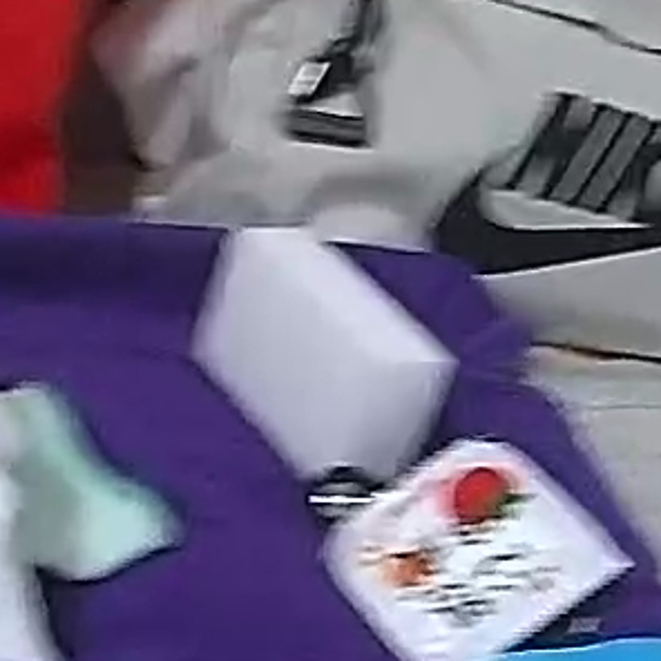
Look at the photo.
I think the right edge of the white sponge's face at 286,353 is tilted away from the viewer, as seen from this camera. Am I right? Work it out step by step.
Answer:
Normal (right, down, forward): [-0.75, 0.02, -0.66]
Result: nope
